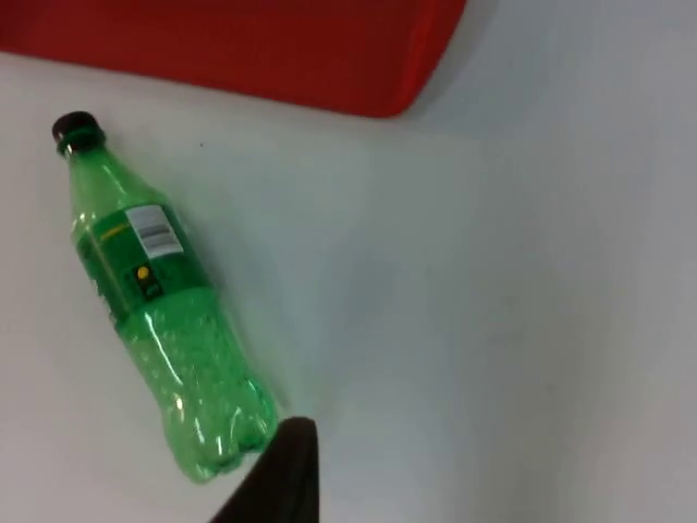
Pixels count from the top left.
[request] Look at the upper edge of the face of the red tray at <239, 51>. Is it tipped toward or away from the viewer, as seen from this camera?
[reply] Away from the viewer.
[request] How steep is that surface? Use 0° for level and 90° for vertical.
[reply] 1°.
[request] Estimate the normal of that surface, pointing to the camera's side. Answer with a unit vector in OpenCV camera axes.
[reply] (-0.07, -0.29, -0.95)
